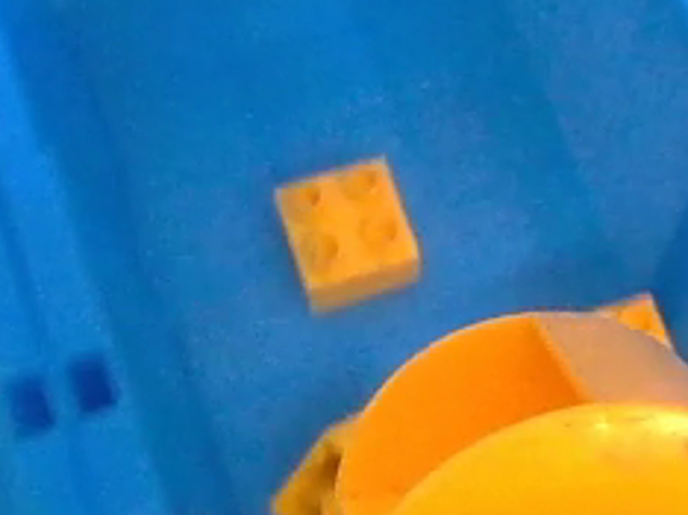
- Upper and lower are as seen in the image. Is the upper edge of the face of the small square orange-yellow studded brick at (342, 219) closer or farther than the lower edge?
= farther
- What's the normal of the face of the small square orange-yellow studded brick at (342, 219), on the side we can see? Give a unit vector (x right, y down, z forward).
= [-0.05, -0.37, -0.93]
